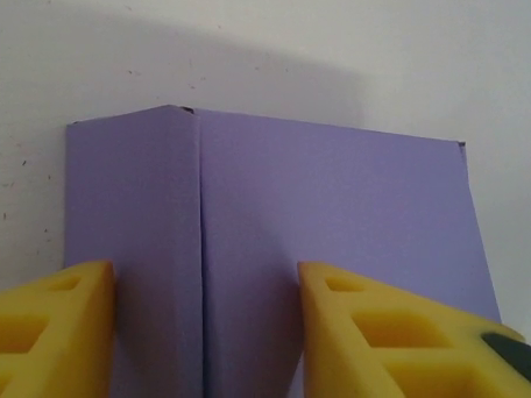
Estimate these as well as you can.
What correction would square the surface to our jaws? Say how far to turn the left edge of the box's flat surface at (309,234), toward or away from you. Turn it 40 deg away from me.
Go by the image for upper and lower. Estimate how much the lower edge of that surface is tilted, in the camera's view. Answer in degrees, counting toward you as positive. 8
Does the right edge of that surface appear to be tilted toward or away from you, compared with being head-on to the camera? Away.
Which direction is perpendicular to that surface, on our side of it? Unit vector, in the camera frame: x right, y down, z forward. (0.75, -0.12, -0.65)
